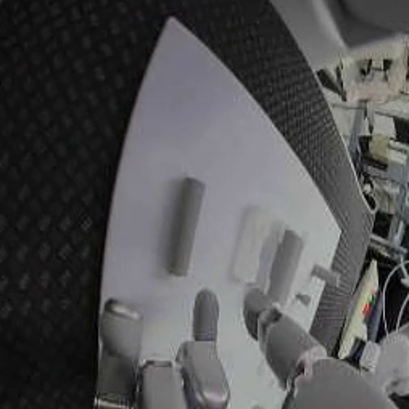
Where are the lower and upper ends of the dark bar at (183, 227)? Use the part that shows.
(175, 275) and (193, 178)
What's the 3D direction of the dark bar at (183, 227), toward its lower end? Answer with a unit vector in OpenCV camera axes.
[-0.24, 0.96, -0.11]
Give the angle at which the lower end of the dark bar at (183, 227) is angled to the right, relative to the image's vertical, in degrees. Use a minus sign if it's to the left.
-10
